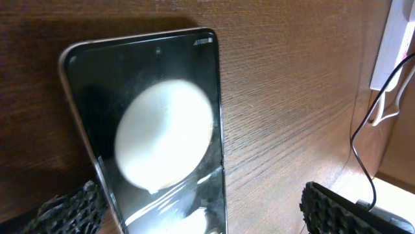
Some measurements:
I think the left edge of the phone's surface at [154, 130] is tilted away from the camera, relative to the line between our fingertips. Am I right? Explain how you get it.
Normal (right, down, forward): x=0.64, y=0.27, z=-0.72
Line between the fingertips: x=1.00, y=0.01, z=0.00
Result: No.
